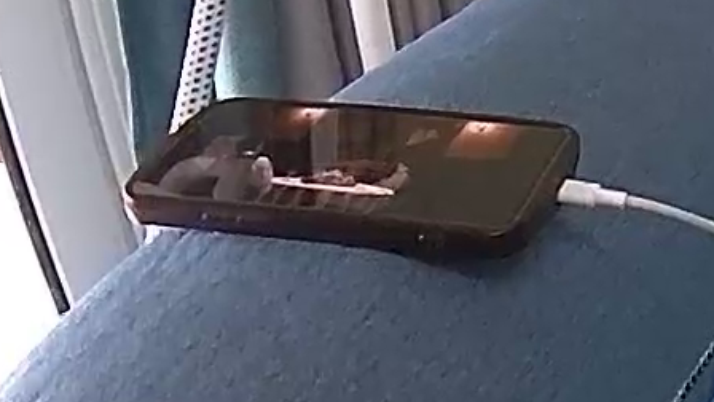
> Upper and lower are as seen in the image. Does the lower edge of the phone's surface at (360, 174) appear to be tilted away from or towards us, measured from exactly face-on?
towards us
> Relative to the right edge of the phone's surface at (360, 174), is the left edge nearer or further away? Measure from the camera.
further away
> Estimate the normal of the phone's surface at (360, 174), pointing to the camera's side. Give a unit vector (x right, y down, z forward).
x=-0.14, y=-0.84, z=-0.52
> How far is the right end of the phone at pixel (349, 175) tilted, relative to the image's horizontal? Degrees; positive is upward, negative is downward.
-6
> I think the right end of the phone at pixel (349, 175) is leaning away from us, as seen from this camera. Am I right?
no
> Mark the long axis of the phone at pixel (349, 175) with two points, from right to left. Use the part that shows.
(571, 201) and (130, 156)
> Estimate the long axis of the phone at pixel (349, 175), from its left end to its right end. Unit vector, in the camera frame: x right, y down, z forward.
x=0.89, y=0.12, z=-0.43
